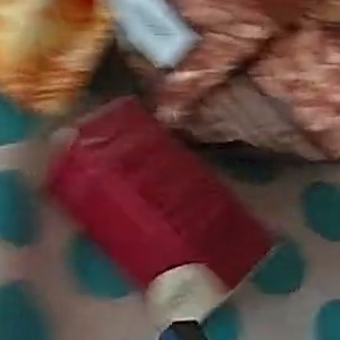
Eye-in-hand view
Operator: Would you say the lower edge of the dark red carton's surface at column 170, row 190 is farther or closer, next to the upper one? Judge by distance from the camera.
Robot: closer
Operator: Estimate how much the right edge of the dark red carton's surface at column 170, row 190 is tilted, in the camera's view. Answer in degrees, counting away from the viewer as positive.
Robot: 21
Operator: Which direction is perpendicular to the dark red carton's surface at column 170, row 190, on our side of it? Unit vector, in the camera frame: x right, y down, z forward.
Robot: x=0.33, y=-0.45, z=-0.83
